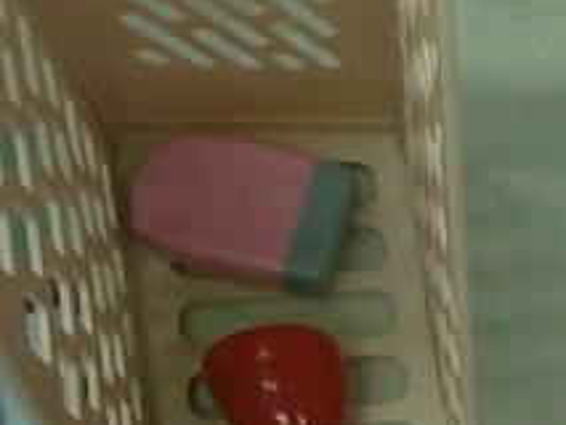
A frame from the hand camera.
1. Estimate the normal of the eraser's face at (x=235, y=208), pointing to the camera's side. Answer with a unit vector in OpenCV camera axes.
x=-0.14, y=-0.35, z=-0.93
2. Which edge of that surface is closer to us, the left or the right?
Right.
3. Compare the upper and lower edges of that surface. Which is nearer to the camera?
Lower.
